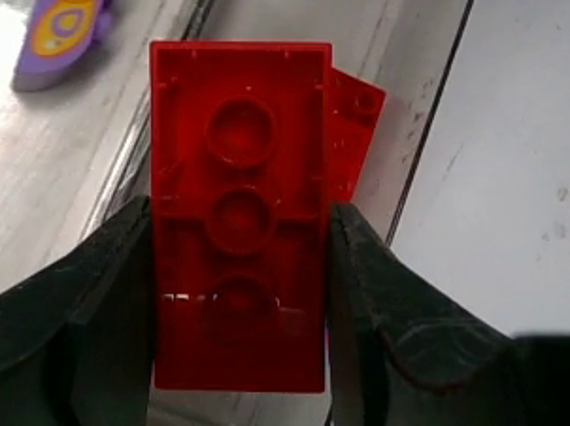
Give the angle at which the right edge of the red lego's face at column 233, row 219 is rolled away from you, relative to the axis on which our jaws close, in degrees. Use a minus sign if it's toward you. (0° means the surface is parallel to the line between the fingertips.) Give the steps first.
Normal (right, down, forward): x=0.04, y=0.18, z=-0.98
Line between the fingertips: x=1.00, y=0.00, z=0.01
Result: 2

